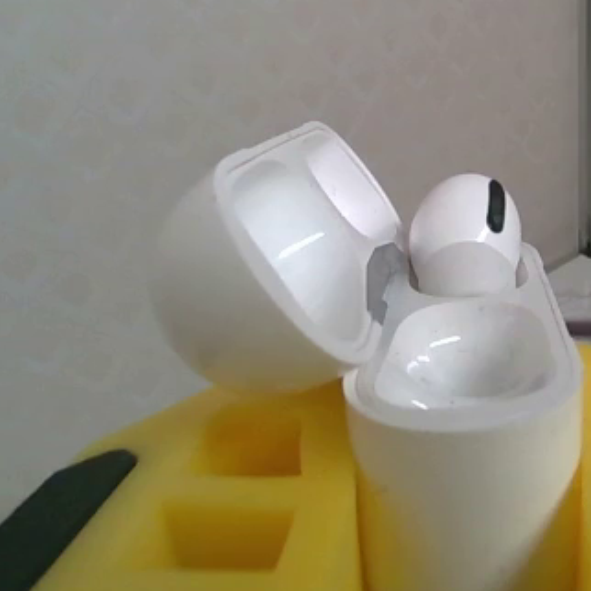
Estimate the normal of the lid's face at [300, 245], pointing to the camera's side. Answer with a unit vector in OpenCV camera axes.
x=0.61, y=-0.58, z=-0.54

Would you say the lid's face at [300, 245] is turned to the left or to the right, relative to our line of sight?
right

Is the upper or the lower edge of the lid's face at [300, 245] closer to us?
lower

